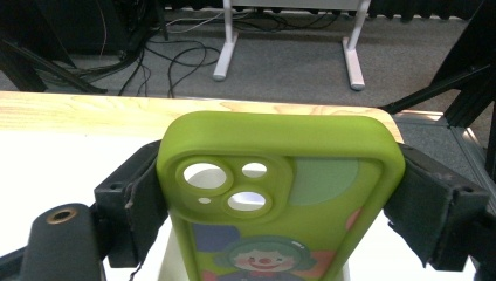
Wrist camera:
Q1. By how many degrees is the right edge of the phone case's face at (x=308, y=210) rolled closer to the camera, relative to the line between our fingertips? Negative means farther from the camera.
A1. -1

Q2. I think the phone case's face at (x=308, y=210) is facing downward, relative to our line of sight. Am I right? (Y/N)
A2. Y

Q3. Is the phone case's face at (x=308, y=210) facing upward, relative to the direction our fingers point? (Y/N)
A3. N

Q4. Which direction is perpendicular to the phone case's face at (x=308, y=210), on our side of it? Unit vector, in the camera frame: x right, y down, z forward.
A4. [0.02, 0.60, -0.80]

